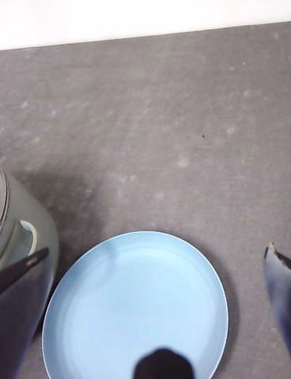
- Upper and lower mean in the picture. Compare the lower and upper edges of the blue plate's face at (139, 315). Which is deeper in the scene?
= Upper.
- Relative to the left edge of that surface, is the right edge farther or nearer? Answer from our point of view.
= Nearer.
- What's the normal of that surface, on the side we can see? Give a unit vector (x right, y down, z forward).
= (-0.27, -0.57, -0.78)
